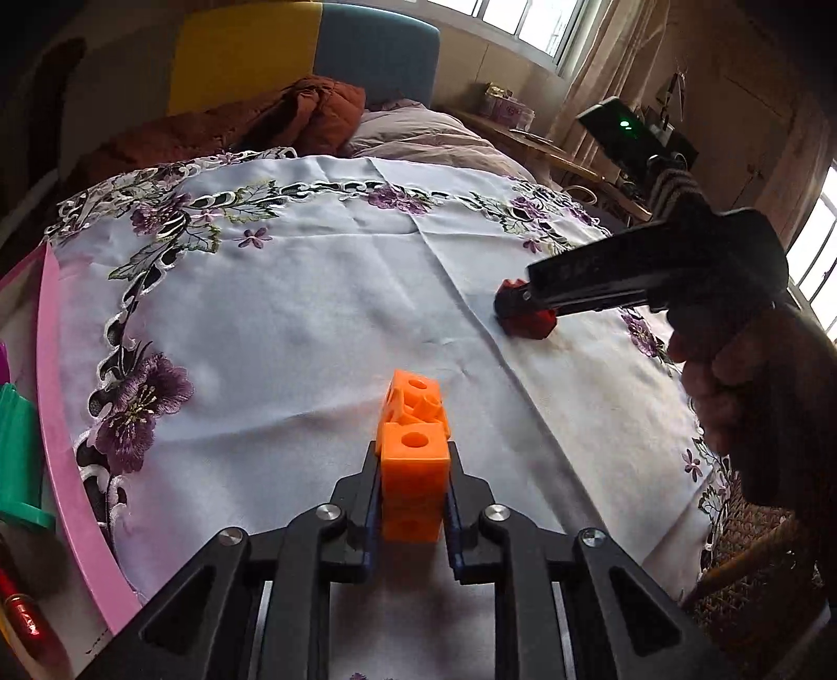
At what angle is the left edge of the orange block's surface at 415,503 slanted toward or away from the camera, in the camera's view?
1° toward

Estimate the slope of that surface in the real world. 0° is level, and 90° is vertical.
59°

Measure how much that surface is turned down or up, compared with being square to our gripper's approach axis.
4° down

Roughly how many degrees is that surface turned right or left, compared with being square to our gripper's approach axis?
0°

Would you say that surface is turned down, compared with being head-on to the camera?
Yes

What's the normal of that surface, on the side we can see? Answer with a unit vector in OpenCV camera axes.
[0.03, 0.26, -0.97]

